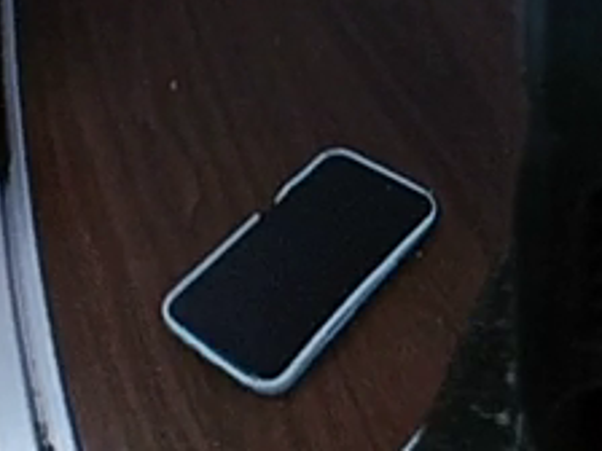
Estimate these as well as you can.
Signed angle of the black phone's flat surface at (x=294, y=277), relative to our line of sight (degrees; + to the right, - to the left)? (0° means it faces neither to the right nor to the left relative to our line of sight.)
-6
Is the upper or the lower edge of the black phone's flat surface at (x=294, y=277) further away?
upper
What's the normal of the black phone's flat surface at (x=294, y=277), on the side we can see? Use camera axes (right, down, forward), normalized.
[-0.08, -0.63, -0.77]
